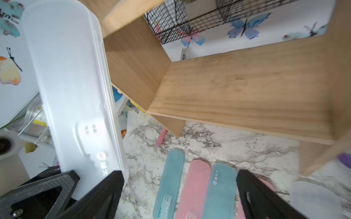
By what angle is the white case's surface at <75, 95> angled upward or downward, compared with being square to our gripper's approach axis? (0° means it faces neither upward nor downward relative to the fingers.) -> 22 deg up
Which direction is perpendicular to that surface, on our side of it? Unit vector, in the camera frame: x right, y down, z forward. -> (0.11, 0.09, -0.99)
